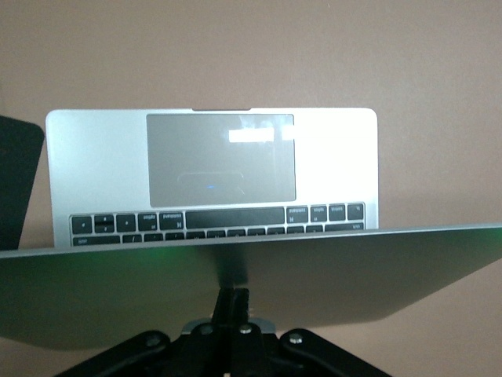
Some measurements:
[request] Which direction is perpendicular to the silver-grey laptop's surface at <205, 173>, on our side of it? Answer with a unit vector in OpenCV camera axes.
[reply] x=0.12, y=0.01, z=-0.99
